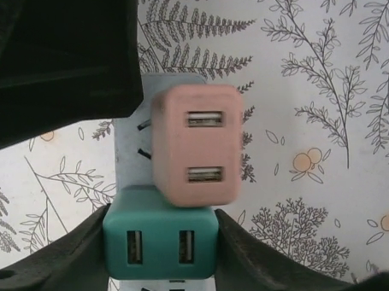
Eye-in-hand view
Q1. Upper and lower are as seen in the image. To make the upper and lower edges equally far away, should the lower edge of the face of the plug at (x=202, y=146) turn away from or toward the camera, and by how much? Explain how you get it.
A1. Normal (right, down, forward): [0.14, 0.12, -0.98]
Result: Turn it toward the camera by 7°.

